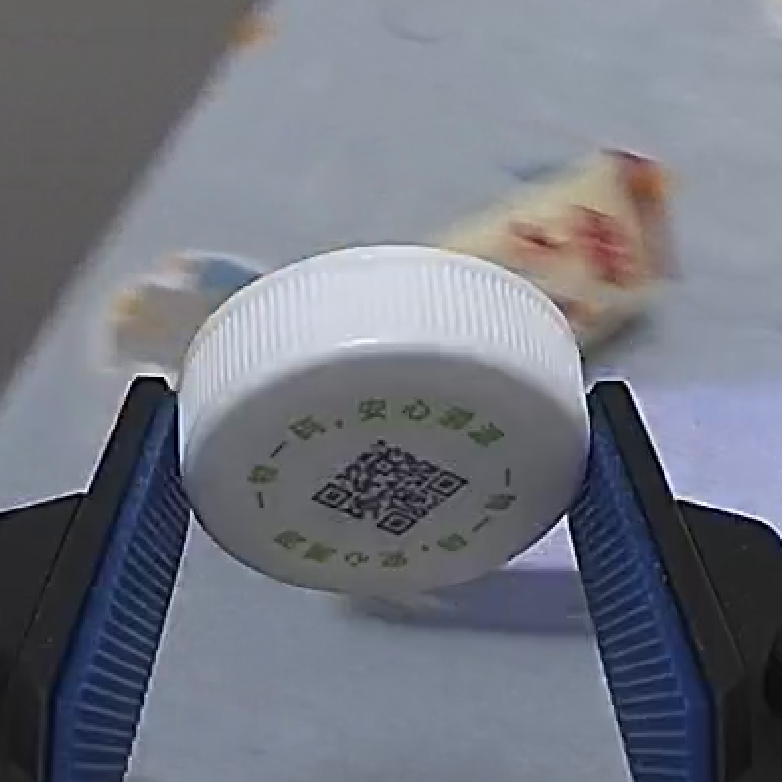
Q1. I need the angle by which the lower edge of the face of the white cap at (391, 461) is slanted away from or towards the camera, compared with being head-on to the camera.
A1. Away by 47°

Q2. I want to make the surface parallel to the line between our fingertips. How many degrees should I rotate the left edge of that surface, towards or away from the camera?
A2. Turn it away from the camera by 3°

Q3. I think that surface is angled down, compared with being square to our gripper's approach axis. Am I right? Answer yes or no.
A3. Yes

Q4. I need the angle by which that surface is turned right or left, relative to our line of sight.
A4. Right by 5°

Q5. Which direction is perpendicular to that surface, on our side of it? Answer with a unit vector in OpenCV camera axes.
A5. (0.05, 0.70, -0.72)

